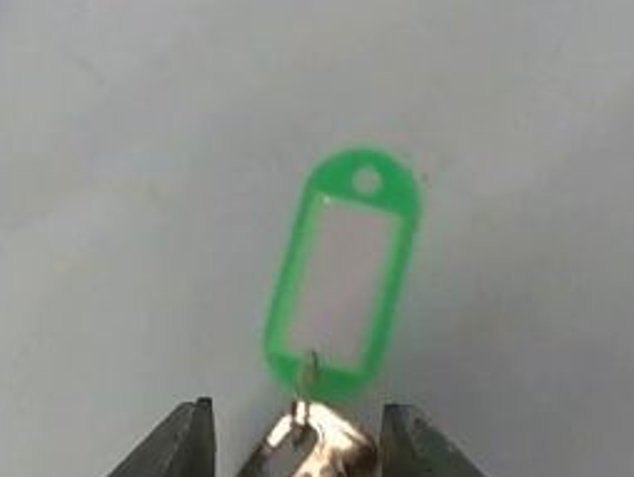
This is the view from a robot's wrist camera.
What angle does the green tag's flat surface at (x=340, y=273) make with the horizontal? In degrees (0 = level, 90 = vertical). 1 degree.
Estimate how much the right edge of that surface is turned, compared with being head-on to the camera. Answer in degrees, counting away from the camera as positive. -1
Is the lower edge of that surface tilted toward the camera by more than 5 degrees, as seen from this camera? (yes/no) Yes.
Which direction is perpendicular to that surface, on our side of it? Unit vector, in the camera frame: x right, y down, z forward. (-0.04, -0.32, -0.95)
